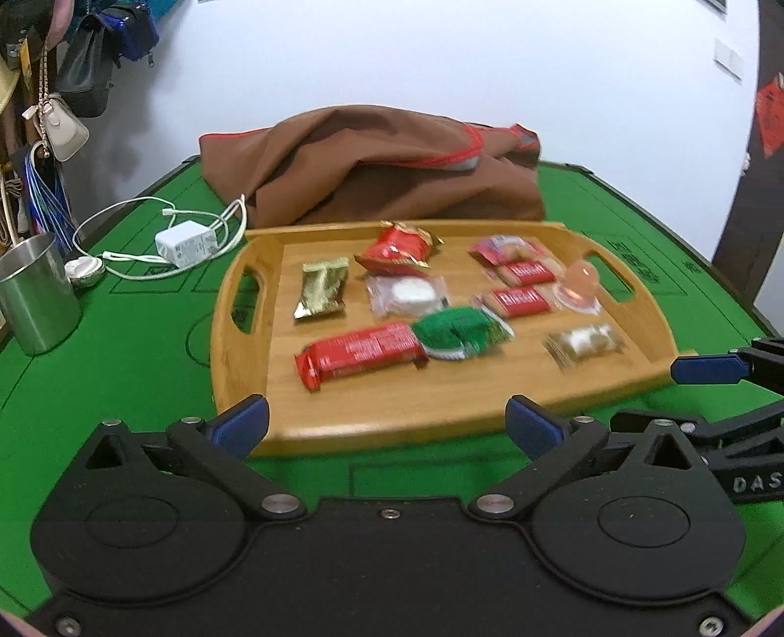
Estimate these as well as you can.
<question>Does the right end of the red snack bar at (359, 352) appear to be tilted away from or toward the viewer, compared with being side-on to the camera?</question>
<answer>Away from the viewer.</answer>
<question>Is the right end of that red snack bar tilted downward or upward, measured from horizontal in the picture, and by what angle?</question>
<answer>15 degrees upward.</answer>
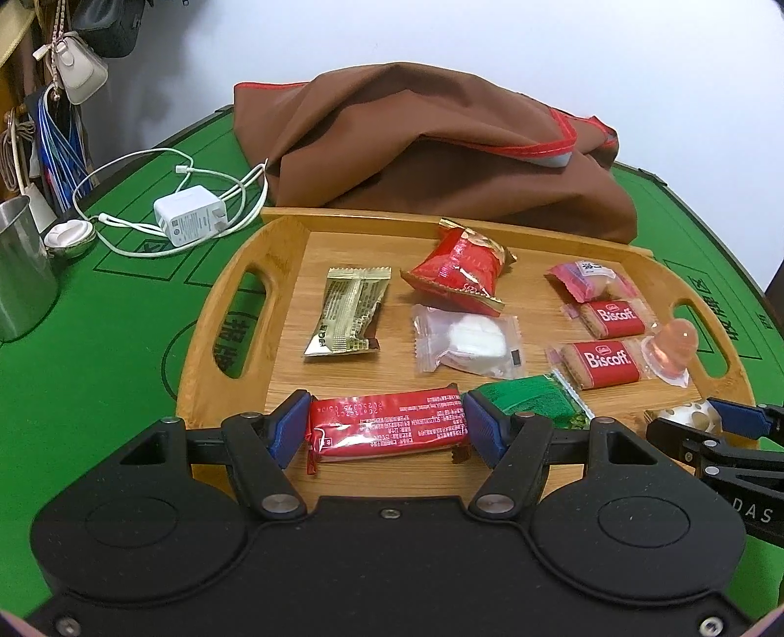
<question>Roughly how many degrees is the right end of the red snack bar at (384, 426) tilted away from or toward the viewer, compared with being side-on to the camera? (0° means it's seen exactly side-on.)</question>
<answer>7 degrees away from the viewer.</answer>
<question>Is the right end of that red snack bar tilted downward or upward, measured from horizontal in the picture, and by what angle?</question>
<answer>7 degrees upward.</answer>
